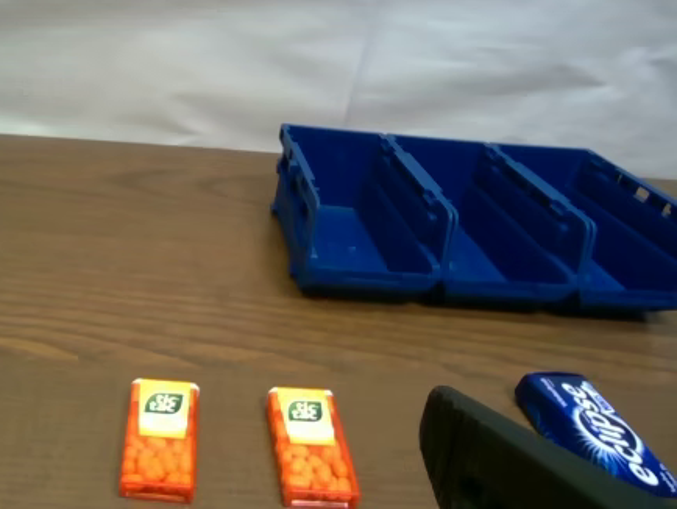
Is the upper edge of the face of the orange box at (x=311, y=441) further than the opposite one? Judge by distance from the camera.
yes
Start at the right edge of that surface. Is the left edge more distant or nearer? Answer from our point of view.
nearer
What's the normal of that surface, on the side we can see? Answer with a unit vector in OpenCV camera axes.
[0.21, -0.80, -0.57]
